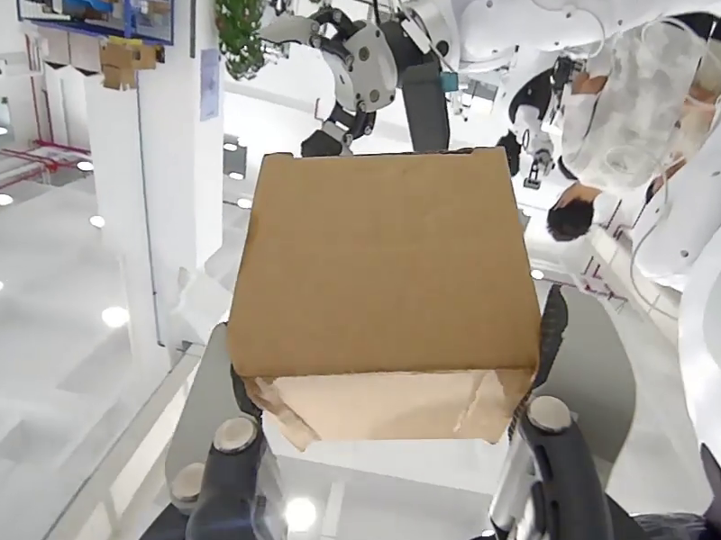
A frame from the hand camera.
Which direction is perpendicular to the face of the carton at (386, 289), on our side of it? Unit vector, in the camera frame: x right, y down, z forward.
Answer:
[-0.13, -0.54, -0.83]
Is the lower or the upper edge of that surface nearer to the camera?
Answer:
lower
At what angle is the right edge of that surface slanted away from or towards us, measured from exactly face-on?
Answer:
towards by 5 deg
